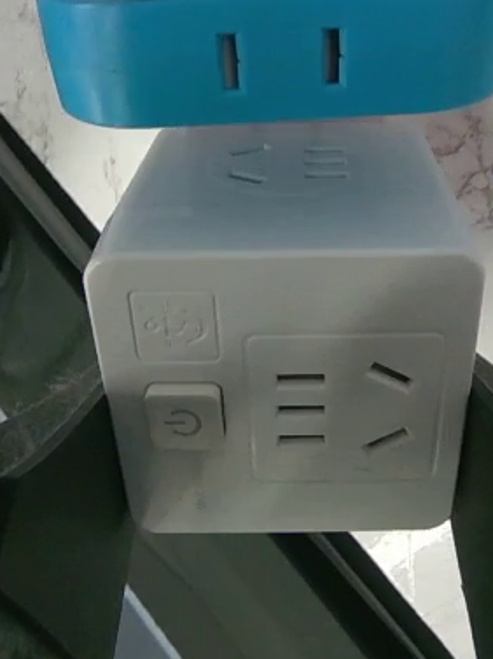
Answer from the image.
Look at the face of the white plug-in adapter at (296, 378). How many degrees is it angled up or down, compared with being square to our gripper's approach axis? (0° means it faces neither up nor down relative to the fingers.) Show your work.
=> Normal (right, down, forward): x=-0.11, y=0.51, z=-0.86
Fingers: x=0.04, y=-0.82, z=0.56
Result: 25° up
